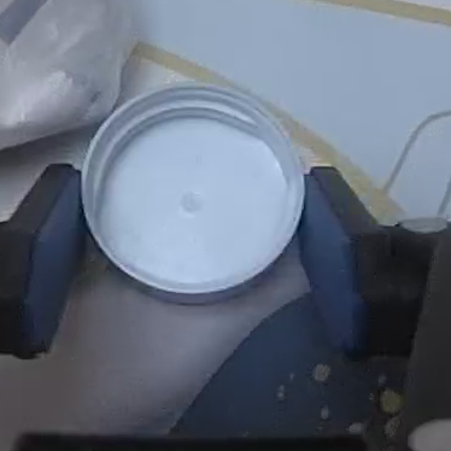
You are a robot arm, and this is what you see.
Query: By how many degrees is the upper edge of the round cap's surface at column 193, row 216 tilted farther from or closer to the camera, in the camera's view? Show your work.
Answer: Normal (right, down, forward): [0.00, 0.35, -0.94]
Result: Closer to the camera by 20 deg.
